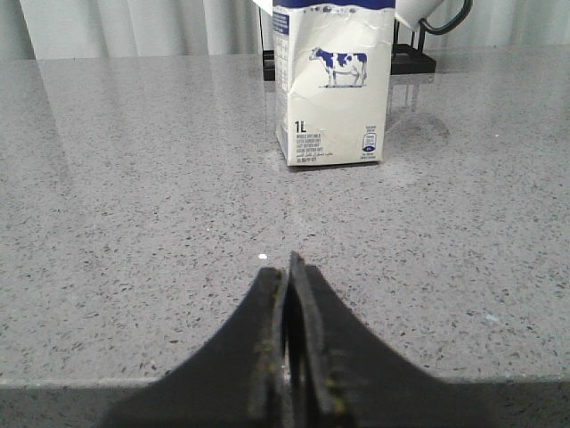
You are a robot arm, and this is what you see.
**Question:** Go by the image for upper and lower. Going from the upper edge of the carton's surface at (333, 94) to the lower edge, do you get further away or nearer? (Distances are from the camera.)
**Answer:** Further away.

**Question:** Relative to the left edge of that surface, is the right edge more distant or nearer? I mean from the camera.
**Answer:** More distant.

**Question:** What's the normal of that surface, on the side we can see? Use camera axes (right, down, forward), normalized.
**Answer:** [0.10, 0.49, -0.86]

